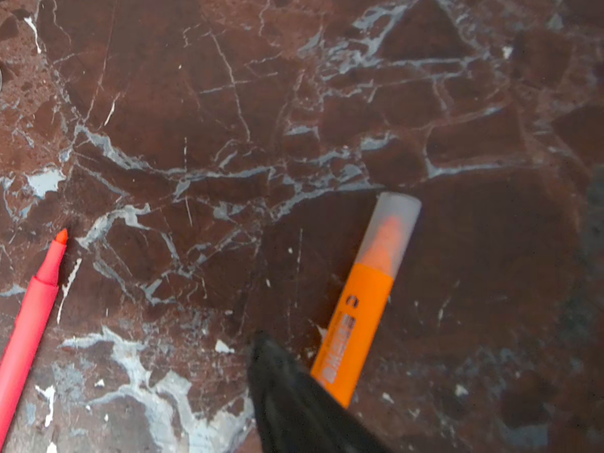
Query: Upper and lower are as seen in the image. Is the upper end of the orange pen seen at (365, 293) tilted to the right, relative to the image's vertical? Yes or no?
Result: yes
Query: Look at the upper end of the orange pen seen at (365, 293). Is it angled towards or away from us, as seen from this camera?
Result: away
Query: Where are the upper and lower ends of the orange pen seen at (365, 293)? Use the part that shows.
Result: (401, 193) and (327, 395)
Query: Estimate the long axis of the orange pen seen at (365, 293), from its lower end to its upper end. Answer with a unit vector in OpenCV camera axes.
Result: x=0.38, y=-0.89, z=0.25
